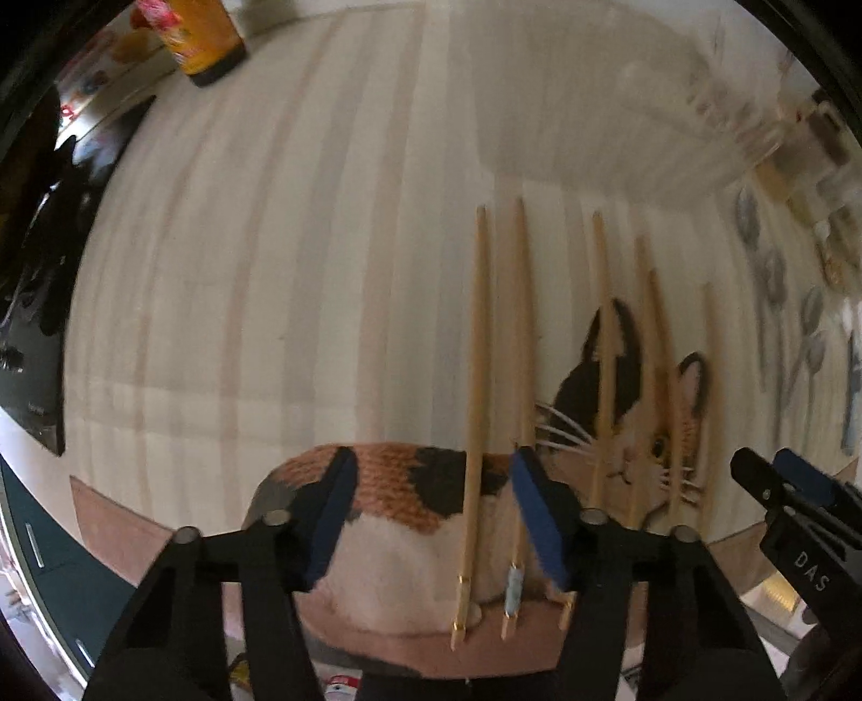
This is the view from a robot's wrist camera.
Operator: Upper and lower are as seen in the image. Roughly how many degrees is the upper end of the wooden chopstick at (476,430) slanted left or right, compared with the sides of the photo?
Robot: 3 degrees right
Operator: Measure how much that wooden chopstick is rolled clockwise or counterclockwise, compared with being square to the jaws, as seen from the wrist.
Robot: 2 degrees clockwise
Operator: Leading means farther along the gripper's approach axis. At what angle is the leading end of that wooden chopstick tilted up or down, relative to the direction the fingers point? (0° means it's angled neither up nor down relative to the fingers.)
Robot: 70 degrees up
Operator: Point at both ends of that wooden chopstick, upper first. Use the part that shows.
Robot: (481,206) and (457,650)
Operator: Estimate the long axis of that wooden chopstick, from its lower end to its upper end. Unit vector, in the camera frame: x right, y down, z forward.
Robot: (0.05, -0.99, 0.13)
